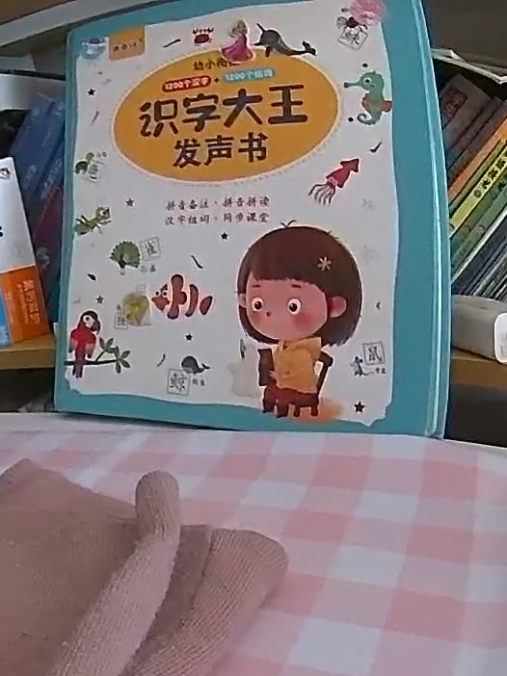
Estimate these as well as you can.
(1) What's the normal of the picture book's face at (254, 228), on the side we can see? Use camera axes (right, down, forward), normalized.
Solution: x=-0.40, y=-0.13, z=-0.91
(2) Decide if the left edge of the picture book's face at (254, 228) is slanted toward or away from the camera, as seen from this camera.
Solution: away from the camera
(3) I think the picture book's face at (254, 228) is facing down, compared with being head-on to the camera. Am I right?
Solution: no
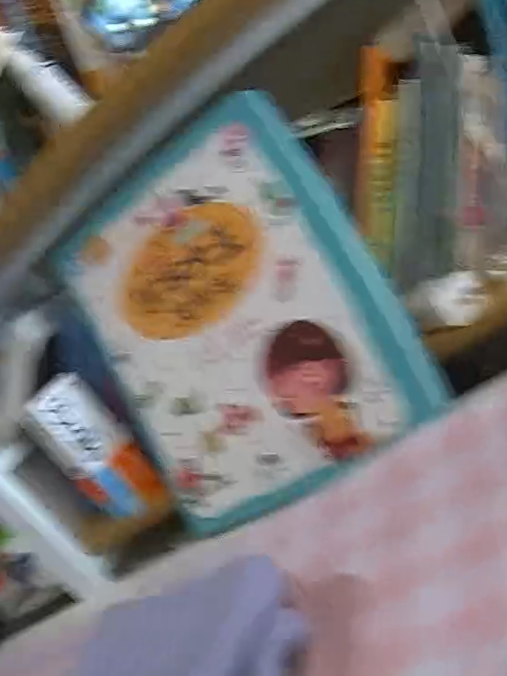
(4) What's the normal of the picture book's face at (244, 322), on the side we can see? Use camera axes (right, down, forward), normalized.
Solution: x=-0.49, y=0.11, z=-0.87
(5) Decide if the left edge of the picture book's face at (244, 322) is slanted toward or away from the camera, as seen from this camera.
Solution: away from the camera
